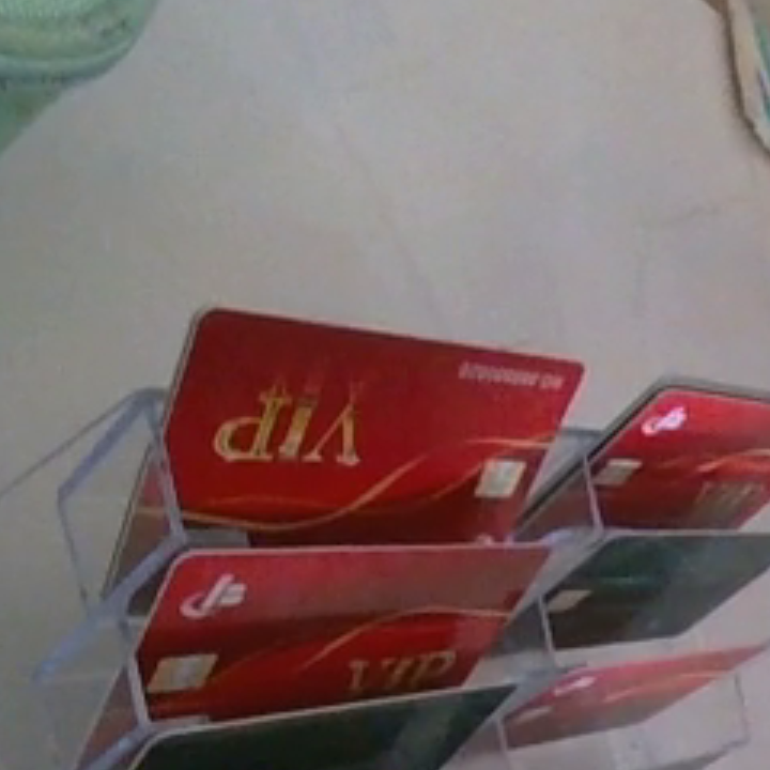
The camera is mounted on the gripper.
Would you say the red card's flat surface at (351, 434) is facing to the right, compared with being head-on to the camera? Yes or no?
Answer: yes
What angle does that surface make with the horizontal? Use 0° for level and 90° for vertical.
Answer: 53°
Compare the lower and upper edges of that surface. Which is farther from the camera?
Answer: the lower edge
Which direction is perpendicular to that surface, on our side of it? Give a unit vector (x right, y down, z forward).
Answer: (0.55, 0.50, -0.67)
